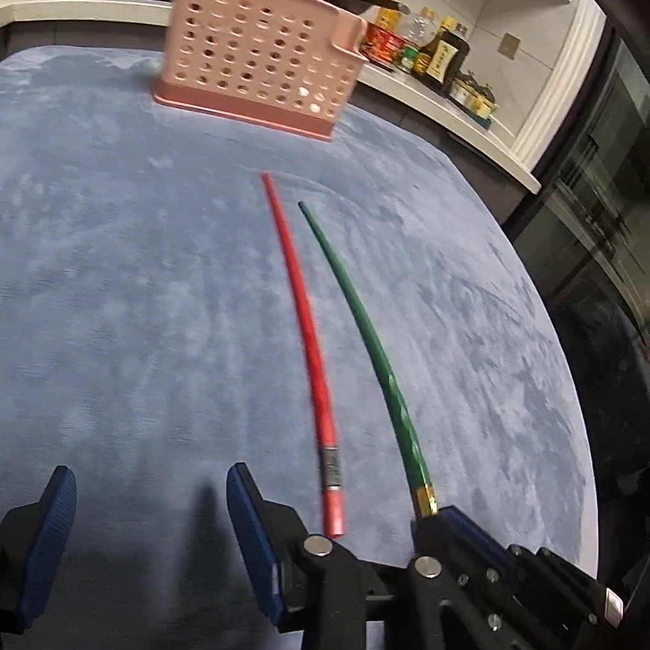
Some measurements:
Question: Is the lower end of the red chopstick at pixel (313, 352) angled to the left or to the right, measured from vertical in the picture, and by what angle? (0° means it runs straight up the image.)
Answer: 11 degrees to the right

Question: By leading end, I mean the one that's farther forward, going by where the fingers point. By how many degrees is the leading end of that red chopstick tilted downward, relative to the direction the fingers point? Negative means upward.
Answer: -46

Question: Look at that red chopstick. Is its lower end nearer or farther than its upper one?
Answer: nearer

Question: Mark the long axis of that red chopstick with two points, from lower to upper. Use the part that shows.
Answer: (335, 537) and (264, 173)

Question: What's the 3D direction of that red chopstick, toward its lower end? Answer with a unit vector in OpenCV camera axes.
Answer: (0.20, 0.81, -0.55)

